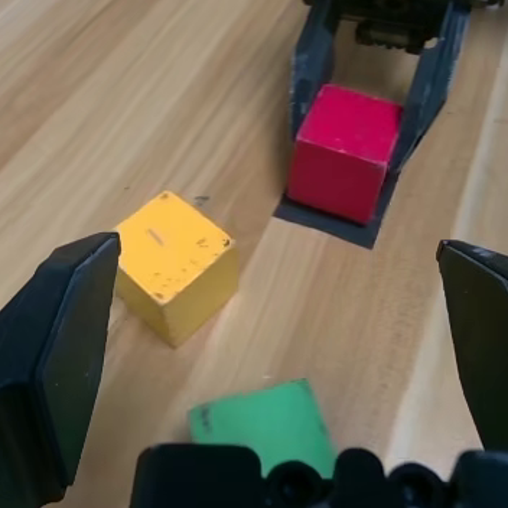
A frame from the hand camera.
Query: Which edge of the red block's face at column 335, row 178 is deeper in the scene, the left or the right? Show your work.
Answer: Normal (right, down, forward): (-0.41, 0.71, -0.57)
Result: the left edge
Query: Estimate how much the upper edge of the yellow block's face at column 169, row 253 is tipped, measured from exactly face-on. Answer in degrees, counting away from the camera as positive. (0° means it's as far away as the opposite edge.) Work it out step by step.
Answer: Normal (right, down, forward): (0.01, -0.56, -0.83)
Result: 35
